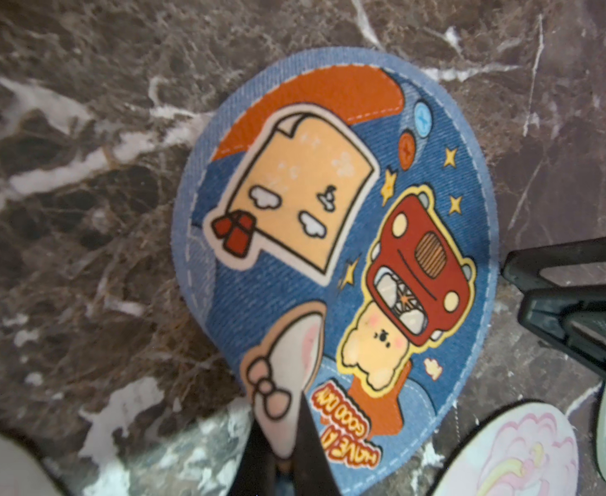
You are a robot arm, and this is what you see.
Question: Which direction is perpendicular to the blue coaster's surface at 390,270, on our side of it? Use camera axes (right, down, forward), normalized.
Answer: (0.46, 0.15, -0.88)

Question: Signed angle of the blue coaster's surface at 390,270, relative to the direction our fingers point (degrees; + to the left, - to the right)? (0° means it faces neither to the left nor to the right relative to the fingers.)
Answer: -25

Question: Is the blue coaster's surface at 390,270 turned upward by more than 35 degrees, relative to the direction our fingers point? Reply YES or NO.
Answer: NO

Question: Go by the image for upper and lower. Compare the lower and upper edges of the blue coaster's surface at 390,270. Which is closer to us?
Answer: The upper edge.

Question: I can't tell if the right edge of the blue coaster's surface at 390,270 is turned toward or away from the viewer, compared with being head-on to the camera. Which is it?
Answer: Away from the viewer.

